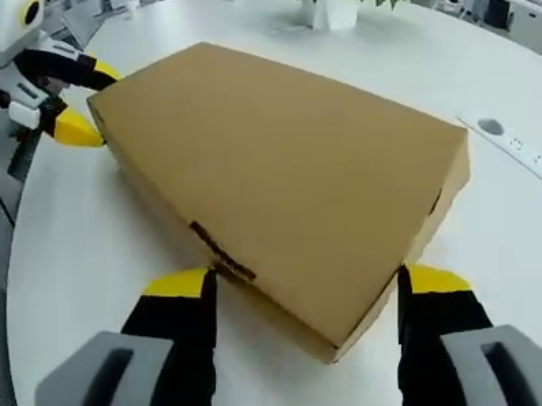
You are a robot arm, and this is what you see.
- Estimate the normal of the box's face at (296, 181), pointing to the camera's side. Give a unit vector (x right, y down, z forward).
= (-0.11, -0.63, -0.77)
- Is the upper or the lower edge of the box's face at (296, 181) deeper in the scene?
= The upper edge.
